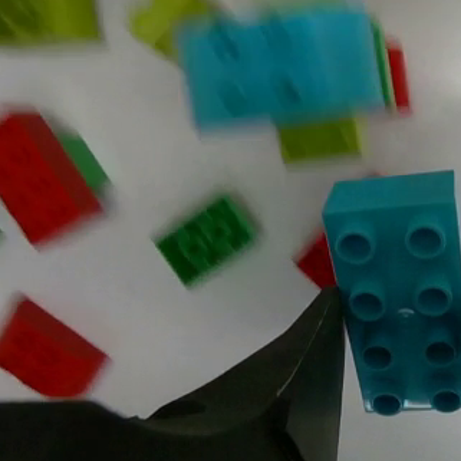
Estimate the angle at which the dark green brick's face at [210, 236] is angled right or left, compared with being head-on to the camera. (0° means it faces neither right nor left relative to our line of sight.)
left by 25°
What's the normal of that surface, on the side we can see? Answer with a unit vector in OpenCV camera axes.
(-0.38, 0.18, -0.91)
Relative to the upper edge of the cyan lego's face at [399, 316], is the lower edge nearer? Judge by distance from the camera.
no
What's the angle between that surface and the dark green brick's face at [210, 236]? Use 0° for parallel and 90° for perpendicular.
13°
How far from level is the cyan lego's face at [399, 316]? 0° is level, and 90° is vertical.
13°
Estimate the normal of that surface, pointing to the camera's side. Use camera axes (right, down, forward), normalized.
(-0.34, 0.40, -0.85)
